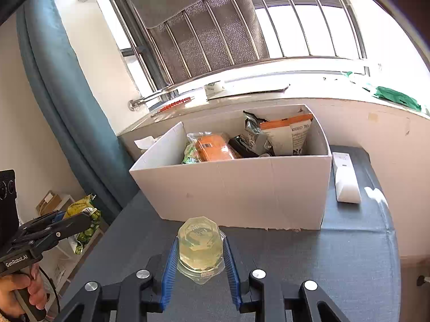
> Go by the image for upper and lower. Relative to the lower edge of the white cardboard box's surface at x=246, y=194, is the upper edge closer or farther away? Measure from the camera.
closer
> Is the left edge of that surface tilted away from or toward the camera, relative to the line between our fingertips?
away from the camera
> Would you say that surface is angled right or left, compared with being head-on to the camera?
left
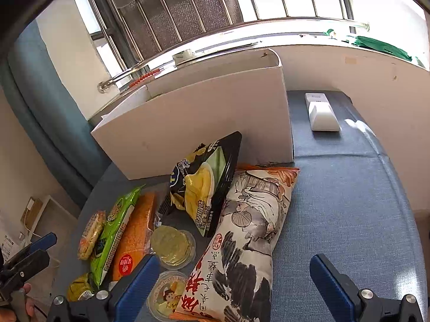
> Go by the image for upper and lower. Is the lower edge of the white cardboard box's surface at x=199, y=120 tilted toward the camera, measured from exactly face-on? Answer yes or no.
no
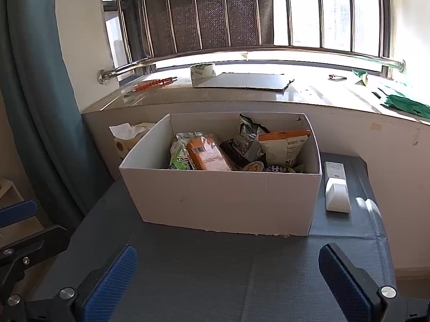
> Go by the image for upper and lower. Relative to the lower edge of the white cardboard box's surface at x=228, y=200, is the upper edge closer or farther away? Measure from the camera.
closer
